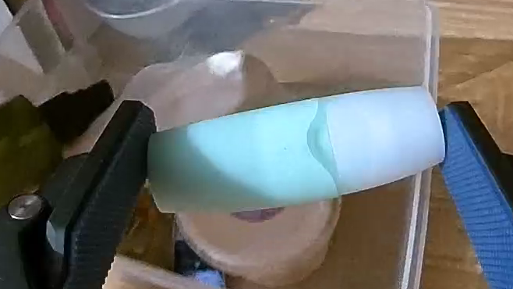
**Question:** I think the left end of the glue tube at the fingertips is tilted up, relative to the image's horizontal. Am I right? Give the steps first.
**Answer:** Ends: left (148, 179); right (440, 121)
Result: no

